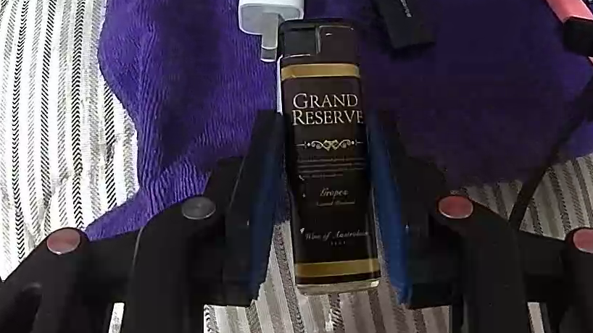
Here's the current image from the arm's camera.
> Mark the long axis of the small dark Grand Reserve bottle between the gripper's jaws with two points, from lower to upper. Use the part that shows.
<335, 292> and <320, 19>
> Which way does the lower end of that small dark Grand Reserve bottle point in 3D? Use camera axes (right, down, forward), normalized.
x=0.03, y=0.99, z=-0.12
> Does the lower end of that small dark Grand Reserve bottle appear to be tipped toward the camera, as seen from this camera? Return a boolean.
True
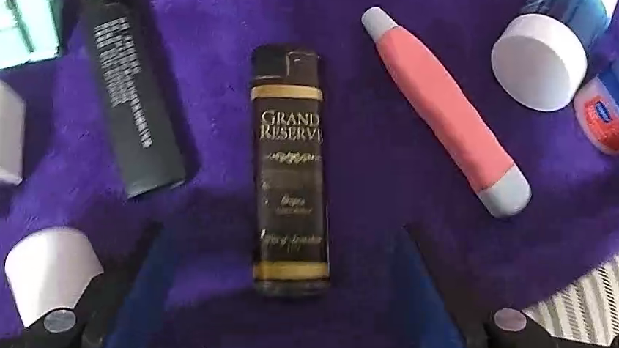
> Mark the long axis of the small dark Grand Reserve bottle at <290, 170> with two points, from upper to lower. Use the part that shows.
<290, 45> and <290, 295>
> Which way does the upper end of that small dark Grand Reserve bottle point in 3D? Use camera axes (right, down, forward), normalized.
x=-0.01, y=-0.97, z=0.22
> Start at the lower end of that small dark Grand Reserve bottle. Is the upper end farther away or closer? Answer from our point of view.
Farther away
